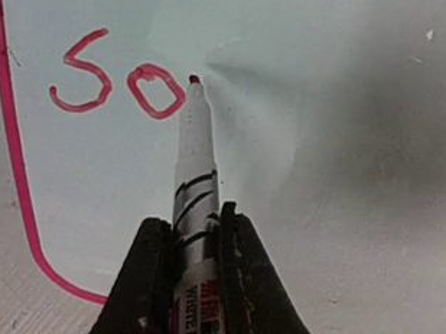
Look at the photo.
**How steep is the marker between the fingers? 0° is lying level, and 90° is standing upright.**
30 deg

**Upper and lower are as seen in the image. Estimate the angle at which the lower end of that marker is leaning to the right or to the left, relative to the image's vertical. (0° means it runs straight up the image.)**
1 deg right

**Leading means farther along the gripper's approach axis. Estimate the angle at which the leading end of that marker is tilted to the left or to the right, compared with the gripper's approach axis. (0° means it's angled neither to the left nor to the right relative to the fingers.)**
0 deg

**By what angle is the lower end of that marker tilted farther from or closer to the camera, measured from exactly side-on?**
50 deg closer

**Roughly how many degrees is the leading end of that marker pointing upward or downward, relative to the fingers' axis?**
7 deg down

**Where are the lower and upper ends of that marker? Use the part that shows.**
<198, 333> and <193, 75>

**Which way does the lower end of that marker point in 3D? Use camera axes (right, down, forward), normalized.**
[0.06, 0.64, -0.77]

